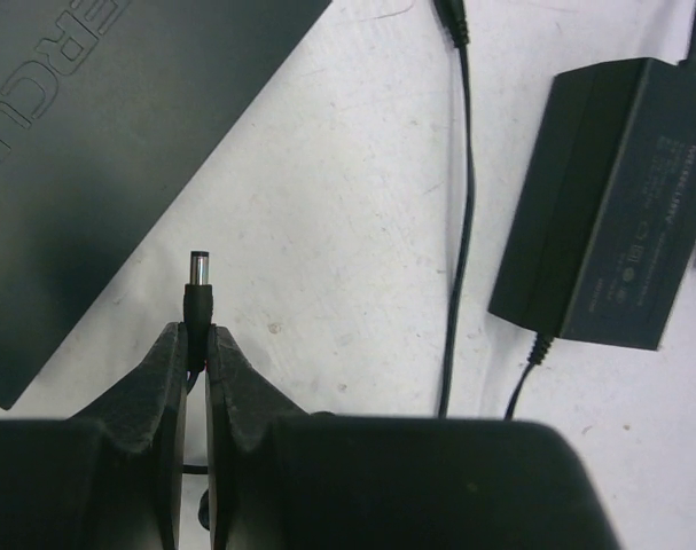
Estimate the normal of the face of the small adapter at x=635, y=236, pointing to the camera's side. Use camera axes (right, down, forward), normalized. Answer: [0.50, 0.21, -0.84]
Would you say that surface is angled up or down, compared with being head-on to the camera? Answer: Down.
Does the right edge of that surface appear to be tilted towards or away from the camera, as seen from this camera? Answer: Away from the camera.
